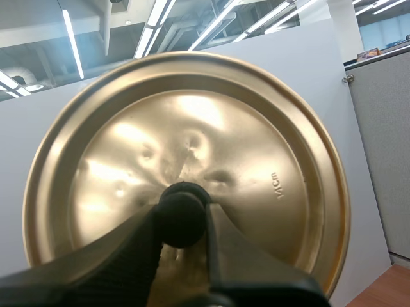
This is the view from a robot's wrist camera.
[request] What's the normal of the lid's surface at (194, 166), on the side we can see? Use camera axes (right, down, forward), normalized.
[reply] (-0.03, -0.12, -0.99)
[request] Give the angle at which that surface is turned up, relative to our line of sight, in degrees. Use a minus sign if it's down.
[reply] 4
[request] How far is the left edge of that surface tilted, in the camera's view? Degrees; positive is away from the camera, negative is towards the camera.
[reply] 4
